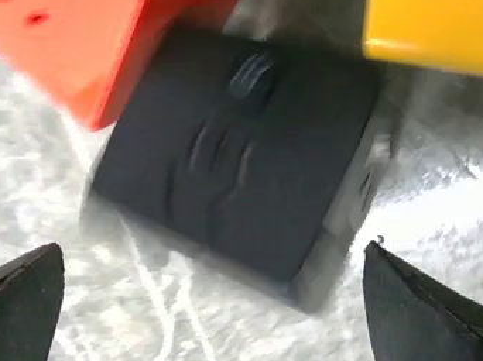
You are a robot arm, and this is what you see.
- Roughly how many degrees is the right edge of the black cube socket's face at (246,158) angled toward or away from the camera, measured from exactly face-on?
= 17 degrees toward the camera.
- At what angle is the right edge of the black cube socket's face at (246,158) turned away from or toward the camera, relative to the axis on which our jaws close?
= 18 degrees toward the camera.
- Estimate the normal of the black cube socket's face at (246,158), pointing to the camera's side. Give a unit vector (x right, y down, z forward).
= x=-0.30, y=0.01, z=-0.96
